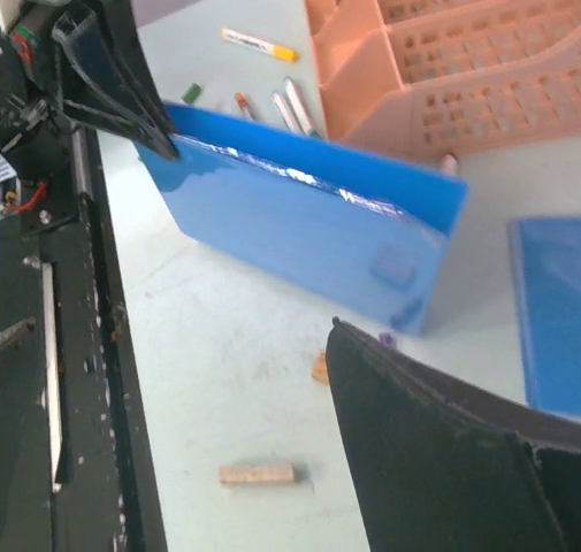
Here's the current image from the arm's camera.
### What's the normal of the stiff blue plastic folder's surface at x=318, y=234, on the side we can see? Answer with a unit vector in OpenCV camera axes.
[-0.45, 0.82, -0.35]

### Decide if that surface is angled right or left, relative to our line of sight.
left

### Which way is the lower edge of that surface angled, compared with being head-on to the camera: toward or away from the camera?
away from the camera

